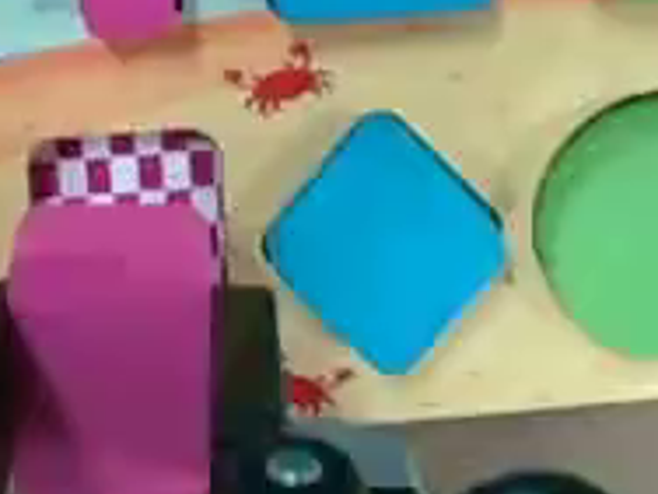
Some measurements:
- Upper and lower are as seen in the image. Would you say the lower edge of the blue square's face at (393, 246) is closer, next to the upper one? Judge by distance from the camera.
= no
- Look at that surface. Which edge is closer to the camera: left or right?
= the left edge
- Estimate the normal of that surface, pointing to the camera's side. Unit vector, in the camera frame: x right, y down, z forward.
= [0.13, 0.38, -0.92]
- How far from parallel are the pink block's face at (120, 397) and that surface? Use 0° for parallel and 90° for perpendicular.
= 5°
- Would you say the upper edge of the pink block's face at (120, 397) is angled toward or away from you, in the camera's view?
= toward me
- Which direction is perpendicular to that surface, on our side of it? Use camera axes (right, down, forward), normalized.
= [0.17, 0.44, -0.88]
